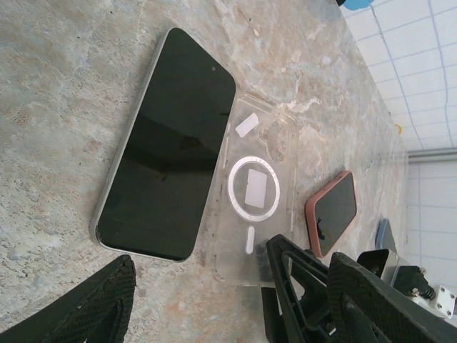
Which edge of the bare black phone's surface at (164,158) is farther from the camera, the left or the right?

the right edge

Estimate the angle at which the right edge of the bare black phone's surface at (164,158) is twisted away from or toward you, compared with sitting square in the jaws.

48 degrees away from me

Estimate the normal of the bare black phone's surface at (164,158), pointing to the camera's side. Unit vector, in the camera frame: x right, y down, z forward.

[0.74, -0.03, -0.67]

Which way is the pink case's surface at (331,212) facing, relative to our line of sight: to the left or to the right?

to the right

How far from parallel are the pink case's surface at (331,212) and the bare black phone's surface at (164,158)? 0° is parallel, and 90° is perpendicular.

1 degree

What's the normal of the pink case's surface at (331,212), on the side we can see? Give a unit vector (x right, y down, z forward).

[0.75, -0.04, -0.66]

